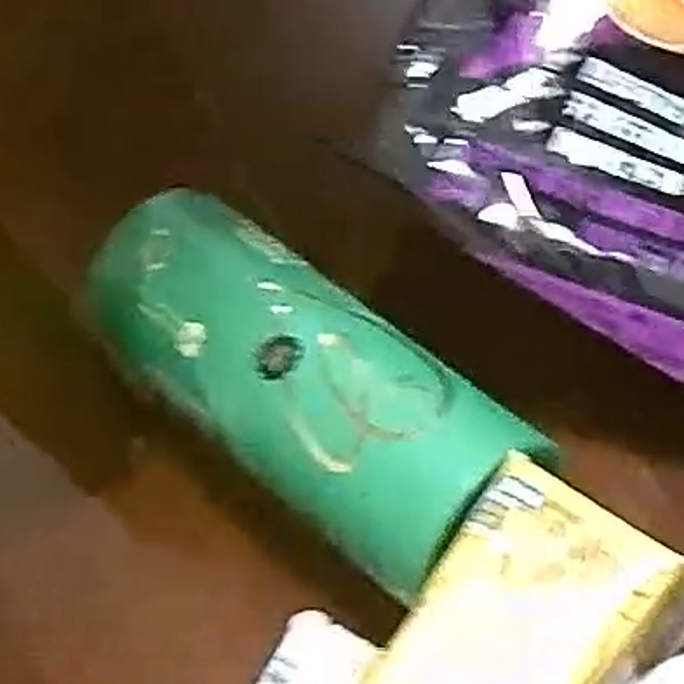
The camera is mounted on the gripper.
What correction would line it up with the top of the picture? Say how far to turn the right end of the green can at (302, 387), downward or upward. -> turn it 40 deg upward
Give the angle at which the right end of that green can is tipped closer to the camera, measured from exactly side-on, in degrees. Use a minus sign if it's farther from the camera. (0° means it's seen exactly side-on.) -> 37
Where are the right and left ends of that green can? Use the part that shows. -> (498, 546) and (114, 224)
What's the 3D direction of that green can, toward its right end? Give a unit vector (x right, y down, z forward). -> [0.65, 0.50, -0.58]
